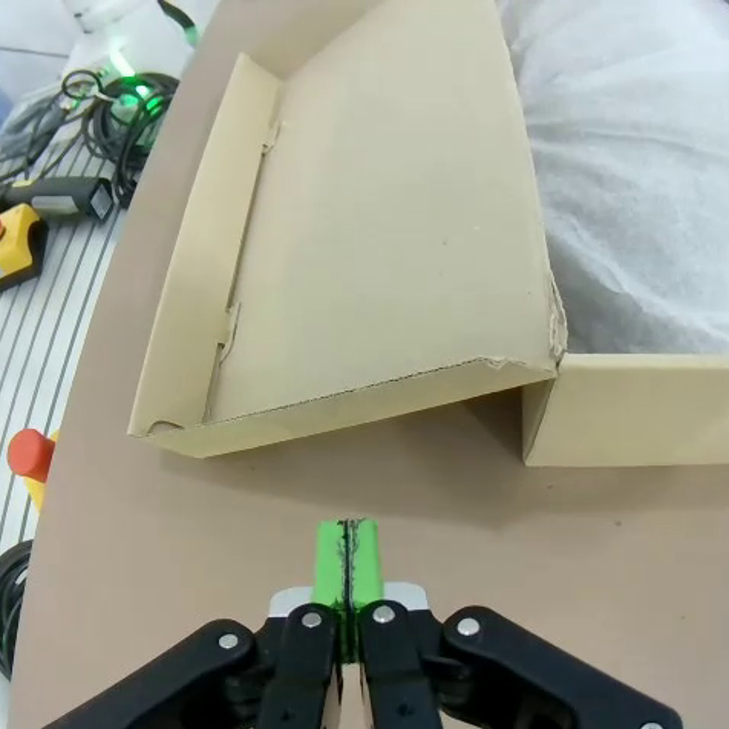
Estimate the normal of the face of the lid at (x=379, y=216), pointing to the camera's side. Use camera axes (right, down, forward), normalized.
(-0.72, -0.32, -0.61)
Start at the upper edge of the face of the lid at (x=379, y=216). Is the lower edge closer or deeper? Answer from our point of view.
closer
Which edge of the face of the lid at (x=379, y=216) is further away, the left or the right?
the left edge
